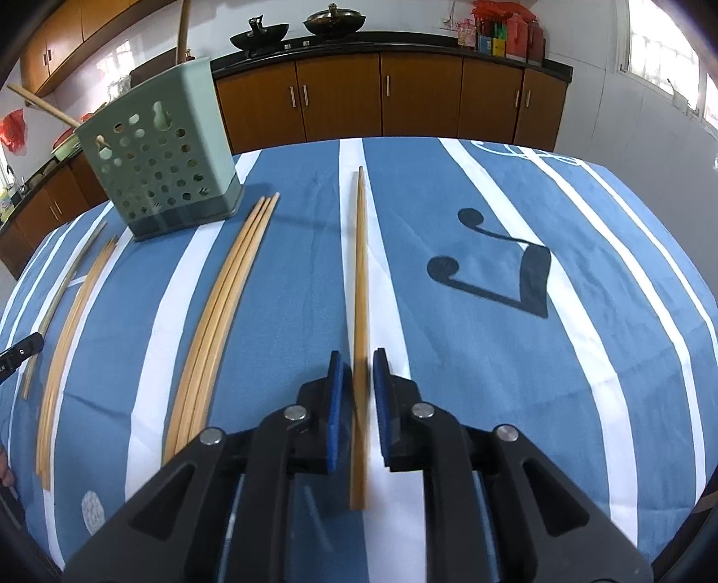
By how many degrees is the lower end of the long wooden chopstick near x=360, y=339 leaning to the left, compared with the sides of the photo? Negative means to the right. 0
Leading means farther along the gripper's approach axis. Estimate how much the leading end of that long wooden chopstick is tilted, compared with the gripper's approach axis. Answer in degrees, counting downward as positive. -37
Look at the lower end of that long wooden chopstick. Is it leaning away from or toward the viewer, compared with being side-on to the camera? toward the viewer
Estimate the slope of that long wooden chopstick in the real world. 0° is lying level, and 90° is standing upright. 1°
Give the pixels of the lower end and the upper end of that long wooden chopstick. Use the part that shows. x=359, y=510 and x=360, y=167
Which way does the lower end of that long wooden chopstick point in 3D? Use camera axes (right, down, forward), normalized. x=-0.01, y=0.79, z=-0.61
